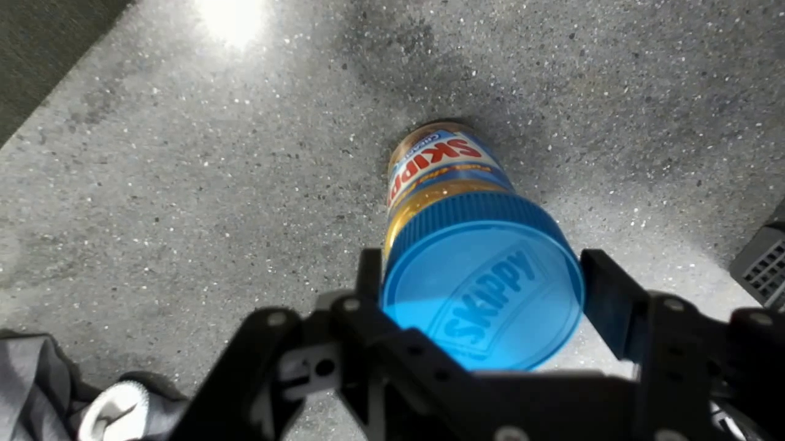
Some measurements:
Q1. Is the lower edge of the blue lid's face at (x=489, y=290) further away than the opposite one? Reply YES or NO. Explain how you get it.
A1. Normal (right, down, forward): (-0.06, 0.32, -0.95)
Result: YES

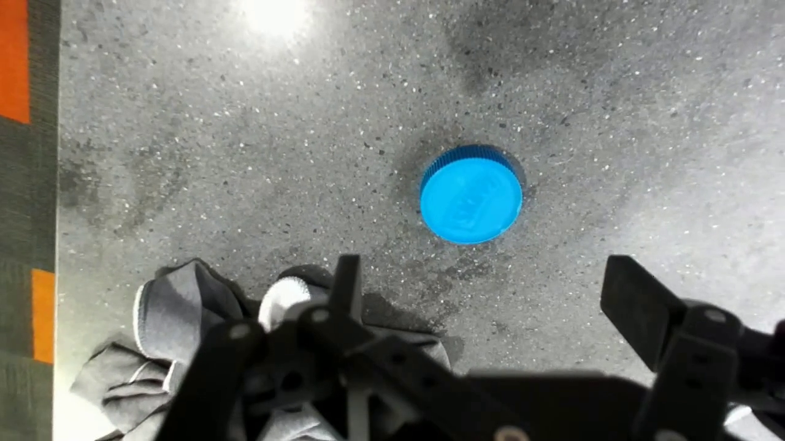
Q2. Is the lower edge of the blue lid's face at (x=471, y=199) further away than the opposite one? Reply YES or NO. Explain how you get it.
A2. Normal (right, down, forward): (0.02, 0.56, -0.83)
Result: YES

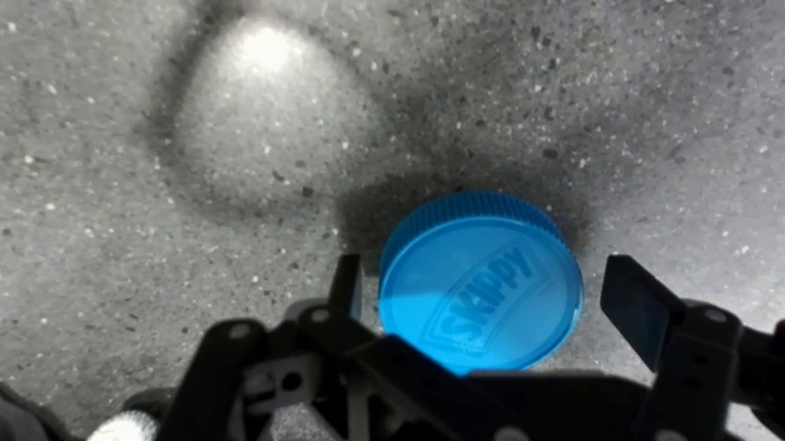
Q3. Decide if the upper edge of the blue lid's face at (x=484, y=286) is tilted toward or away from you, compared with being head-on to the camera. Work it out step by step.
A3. Normal (right, down, forward): (-0.02, 0.46, -0.89)
Result: toward

